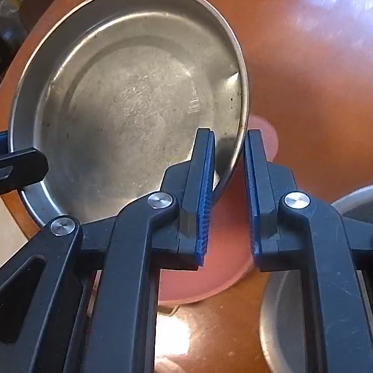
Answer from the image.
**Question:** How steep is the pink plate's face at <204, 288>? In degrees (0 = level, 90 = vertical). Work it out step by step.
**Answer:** Normal (right, down, forward): x=-0.34, y=-0.48, z=-0.81
Up: x=-0.26, y=-0.29, z=-0.92
Result: 13°

